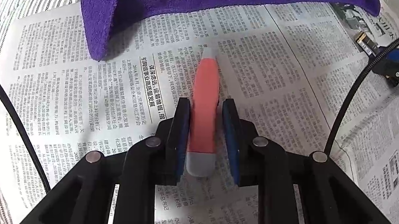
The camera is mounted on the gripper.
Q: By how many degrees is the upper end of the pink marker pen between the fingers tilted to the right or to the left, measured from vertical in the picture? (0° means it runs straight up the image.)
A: To the right by 4 degrees
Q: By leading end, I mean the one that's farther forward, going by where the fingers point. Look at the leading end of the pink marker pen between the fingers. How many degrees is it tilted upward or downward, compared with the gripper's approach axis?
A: Upward by 43 degrees
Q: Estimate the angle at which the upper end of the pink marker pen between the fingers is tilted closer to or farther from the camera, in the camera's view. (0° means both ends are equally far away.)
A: Farther from the camera by 16 degrees
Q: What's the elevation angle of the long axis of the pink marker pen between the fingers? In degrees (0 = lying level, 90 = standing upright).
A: 1 degree
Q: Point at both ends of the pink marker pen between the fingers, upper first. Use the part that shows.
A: (208, 47) and (199, 177)
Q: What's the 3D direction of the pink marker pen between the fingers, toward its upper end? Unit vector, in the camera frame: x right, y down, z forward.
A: (0.08, -0.96, 0.26)
